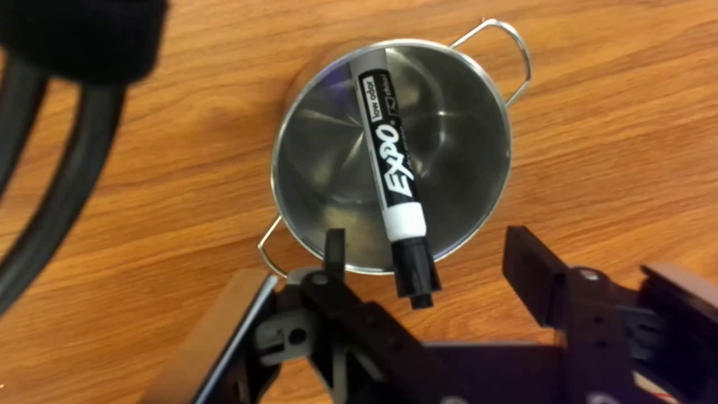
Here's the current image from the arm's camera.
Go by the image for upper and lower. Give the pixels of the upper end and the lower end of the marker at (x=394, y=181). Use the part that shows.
(x=365, y=53) and (x=423, y=308)
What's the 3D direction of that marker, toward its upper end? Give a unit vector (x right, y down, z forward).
(-0.19, -0.94, 0.27)
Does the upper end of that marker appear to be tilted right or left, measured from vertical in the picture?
left
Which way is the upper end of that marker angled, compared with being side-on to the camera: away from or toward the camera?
away
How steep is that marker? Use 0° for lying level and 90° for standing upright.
41°
